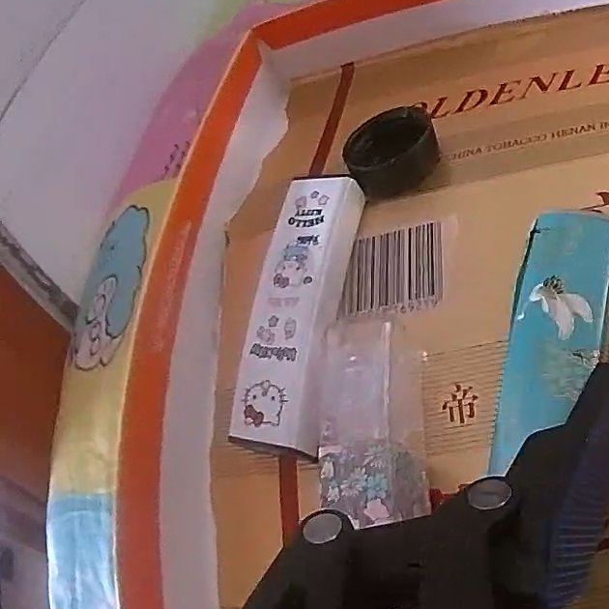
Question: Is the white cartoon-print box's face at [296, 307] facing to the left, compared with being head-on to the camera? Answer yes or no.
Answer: Yes.

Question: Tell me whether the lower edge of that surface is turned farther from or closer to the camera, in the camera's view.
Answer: Closer to the camera.

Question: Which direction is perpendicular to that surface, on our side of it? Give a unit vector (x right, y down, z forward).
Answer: x=-0.53, y=-0.41, z=-0.74

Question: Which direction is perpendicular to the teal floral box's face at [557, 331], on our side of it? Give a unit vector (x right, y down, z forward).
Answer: x=-0.46, y=-0.41, z=-0.79

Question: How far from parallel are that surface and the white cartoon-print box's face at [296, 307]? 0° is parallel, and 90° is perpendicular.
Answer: 5°.

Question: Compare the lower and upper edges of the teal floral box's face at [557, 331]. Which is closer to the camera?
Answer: The lower edge.

